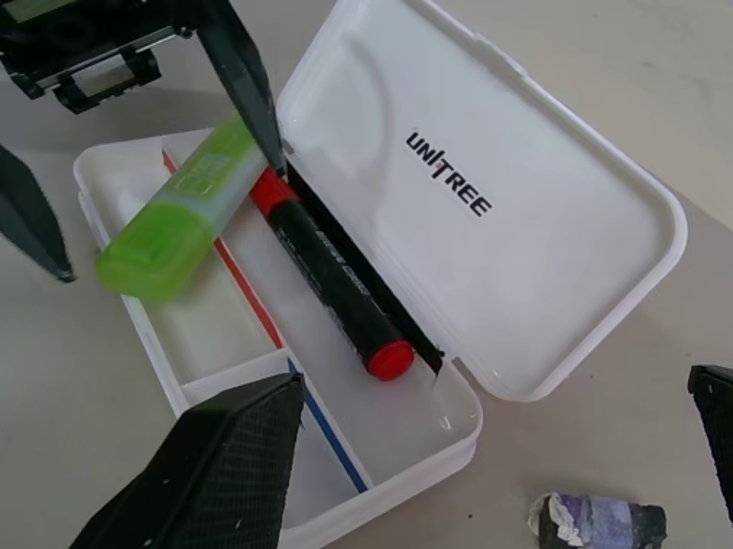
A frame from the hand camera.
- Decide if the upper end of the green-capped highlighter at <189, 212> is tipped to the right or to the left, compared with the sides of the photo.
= to the right
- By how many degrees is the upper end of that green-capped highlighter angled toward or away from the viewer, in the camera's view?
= away from the viewer by 40°
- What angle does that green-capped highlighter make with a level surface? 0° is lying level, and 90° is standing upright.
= 4°
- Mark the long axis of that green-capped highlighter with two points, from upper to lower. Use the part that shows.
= <251, 127> and <125, 298>
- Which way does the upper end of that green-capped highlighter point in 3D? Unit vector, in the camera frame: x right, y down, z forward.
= [0.27, -0.69, 0.67]
